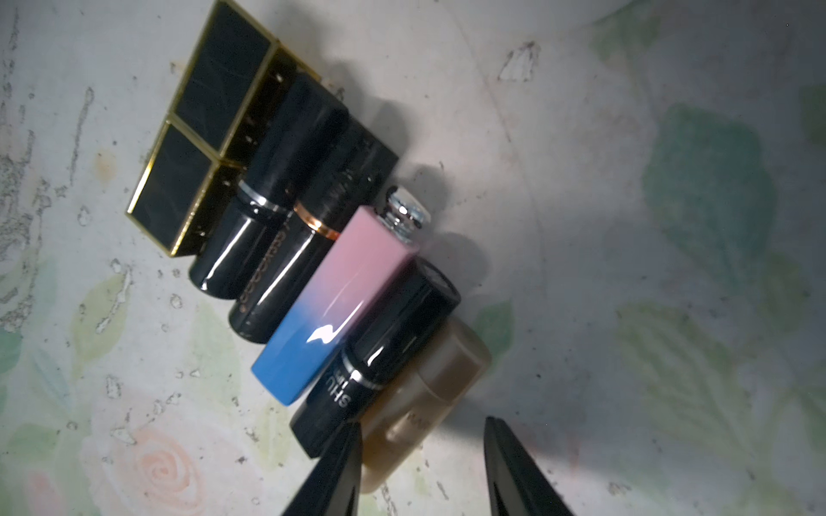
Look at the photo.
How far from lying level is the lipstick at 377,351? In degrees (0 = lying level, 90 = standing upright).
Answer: 2°
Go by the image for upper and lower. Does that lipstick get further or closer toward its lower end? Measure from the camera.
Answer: Further
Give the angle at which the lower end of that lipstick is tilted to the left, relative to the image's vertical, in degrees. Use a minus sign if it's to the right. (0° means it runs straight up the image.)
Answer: 39
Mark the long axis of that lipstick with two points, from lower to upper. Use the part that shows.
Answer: 300,446 and 441,272
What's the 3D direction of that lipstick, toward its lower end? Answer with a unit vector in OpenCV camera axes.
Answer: (-0.63, 0.75, 0.19)
